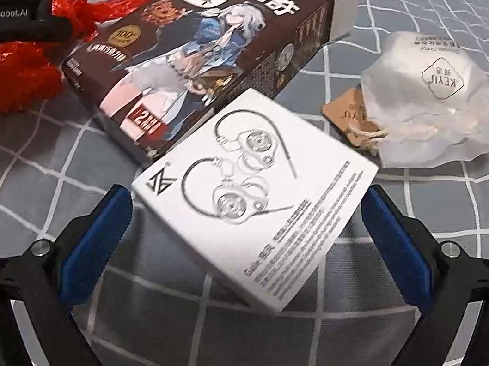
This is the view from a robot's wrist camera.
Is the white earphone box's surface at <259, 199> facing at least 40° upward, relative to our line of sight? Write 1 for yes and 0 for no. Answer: 0
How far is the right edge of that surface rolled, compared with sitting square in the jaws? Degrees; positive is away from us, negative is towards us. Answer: 2
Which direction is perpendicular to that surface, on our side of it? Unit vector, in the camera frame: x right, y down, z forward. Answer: x=0.02, y=-0.46, z=-0.89
